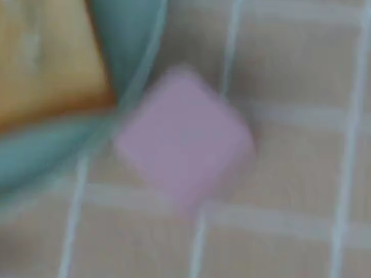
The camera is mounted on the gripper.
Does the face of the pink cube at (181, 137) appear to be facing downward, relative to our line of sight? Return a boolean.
false
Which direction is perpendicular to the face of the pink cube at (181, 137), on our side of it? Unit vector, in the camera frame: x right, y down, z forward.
(-0.10, -0.27, -0.96)
